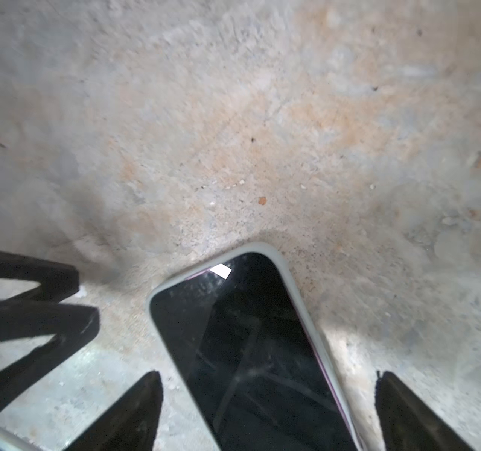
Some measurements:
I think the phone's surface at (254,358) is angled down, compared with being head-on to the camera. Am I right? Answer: yes
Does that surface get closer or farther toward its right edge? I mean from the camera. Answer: closer
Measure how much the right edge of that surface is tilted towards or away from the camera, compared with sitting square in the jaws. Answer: 12 degrees towards the camera
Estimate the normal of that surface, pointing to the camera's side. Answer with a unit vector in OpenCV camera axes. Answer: x=-0.29, y=0.18, z=-0.94
